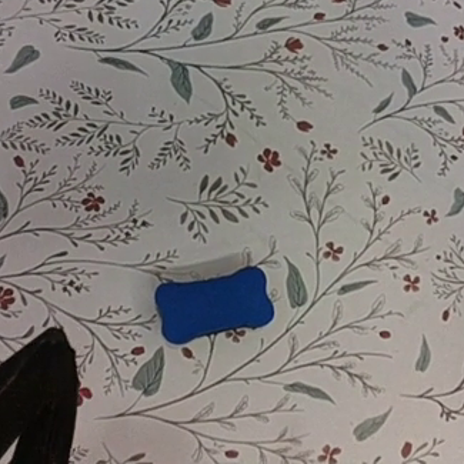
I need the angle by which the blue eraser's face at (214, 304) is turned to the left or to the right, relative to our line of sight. Right by 3°
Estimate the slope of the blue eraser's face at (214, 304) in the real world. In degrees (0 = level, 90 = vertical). 3°
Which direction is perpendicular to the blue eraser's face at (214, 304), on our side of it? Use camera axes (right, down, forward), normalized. x=0.09, y=-0.19, z=-0.98
